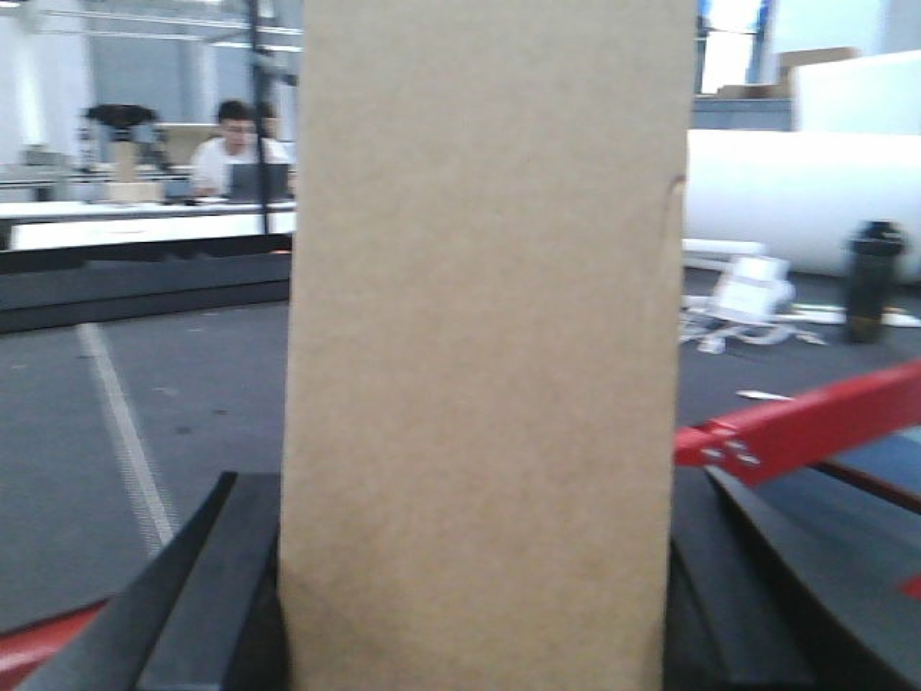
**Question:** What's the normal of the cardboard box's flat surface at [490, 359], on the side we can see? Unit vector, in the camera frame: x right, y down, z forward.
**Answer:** [0.02, 0.04, -1.00]

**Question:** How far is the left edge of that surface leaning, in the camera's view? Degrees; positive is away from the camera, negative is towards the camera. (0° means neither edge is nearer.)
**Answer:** -3

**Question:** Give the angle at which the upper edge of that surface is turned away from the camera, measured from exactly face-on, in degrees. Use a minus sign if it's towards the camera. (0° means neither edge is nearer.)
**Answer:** -3

